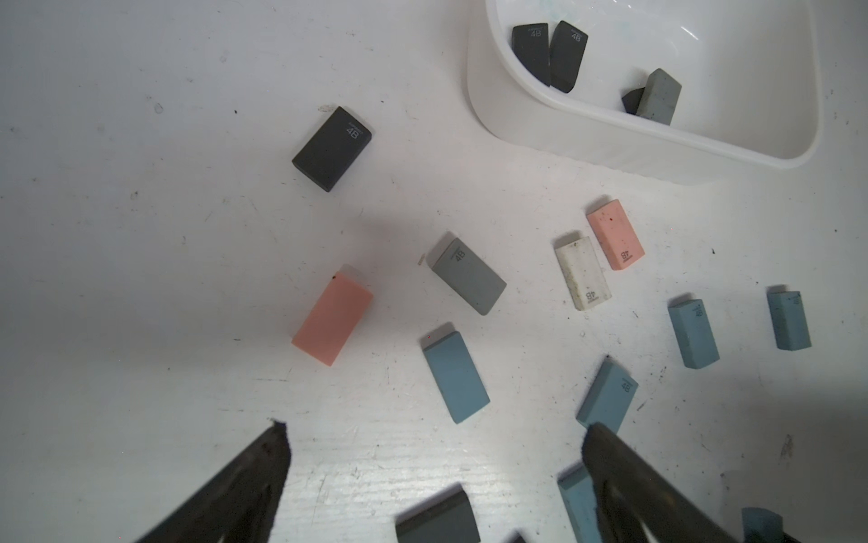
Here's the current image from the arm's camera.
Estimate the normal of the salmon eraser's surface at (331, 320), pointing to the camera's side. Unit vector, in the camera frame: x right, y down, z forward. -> x=0.24, y=-0.09, z=-0.97
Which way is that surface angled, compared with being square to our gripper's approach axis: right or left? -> right
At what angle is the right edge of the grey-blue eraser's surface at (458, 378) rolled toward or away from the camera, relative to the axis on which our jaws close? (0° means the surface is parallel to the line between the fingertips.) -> away by 12°
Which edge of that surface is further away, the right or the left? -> right
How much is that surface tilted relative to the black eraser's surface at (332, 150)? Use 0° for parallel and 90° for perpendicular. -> 3°
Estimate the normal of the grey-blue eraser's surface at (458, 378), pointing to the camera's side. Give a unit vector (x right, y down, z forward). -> x=0.22, y=-0.09, z=-0.97
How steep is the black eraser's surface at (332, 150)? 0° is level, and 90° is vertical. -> 3°
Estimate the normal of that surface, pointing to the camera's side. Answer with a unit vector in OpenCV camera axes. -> x=0.26, y=-0.07, z=-0.96
